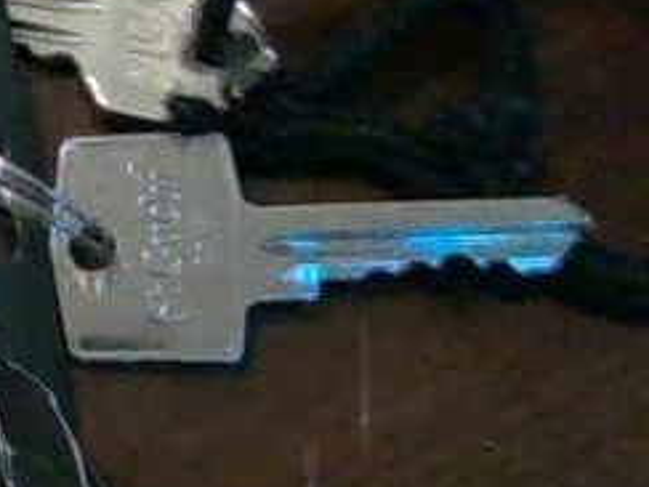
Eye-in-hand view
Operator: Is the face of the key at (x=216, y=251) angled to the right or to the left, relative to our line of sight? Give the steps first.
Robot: Normal (right, down, forward): x=0.24, y=-0.24, z=-0.94
Result: To the right.
